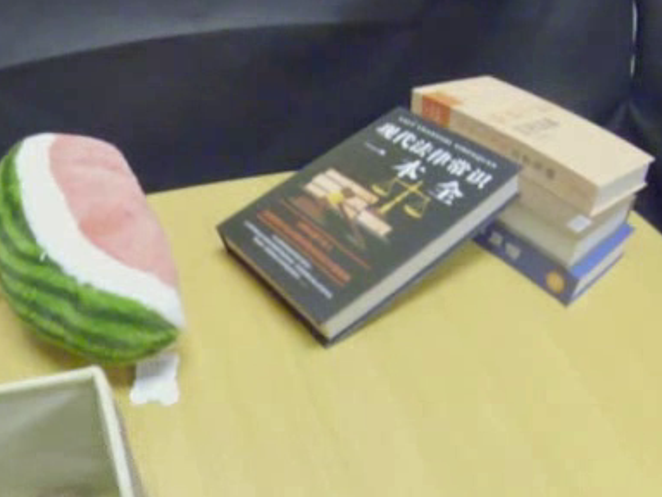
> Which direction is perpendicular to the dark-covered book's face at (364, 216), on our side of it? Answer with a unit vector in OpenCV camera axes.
x=-0.18, y=-0.60, z=-0.78
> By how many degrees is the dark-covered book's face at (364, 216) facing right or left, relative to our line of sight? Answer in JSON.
{"direction": "left", "degrees": 10}
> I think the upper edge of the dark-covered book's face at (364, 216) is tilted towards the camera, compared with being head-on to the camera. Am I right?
no
